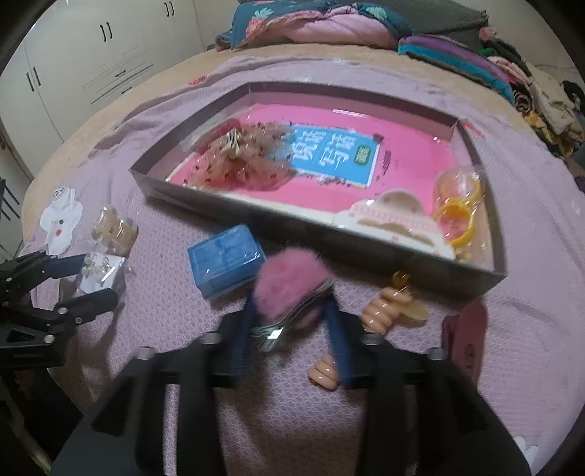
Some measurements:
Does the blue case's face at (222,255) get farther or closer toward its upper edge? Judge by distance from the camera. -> farther
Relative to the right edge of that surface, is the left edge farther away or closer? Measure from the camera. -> farther away
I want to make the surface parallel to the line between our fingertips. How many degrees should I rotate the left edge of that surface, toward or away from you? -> turn it 8° toward me
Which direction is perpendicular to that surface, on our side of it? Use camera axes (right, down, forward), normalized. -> x=-0.12, y=-0.52, z=-0.84
